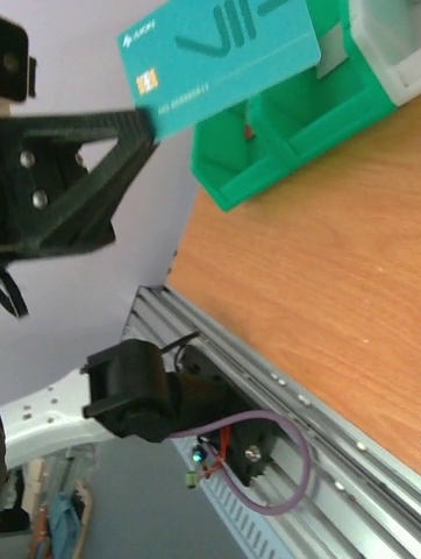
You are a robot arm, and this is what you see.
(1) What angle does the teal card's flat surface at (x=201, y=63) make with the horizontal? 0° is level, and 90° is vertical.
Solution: 35°
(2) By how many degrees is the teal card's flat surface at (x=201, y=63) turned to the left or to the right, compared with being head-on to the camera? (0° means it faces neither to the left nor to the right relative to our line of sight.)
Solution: 31° to the left
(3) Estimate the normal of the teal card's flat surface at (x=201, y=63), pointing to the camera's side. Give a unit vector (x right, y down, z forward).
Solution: (-0.49, 0.13, -0.86)
